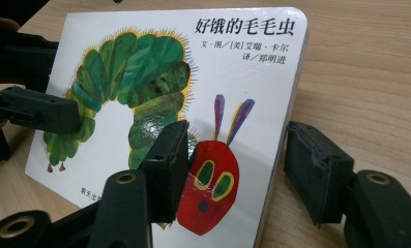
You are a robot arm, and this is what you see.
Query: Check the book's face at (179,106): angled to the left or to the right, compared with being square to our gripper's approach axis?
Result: Left.
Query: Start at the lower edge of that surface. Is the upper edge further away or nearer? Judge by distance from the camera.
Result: Further away.
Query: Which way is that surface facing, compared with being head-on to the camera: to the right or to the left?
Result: Left.
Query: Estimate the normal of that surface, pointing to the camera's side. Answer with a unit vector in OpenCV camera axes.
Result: [-0.45, -0.14, -0.88]
